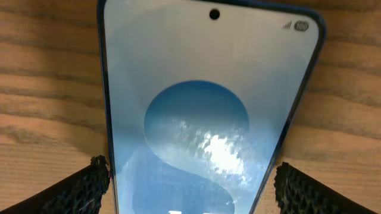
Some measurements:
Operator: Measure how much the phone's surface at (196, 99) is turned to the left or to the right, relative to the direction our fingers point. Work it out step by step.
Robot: Normal (right, down, forward): (-0.01, 0.44, -0.90)
Fingers: (0.01, -0.44, 0.90)
Result: 0 degrees
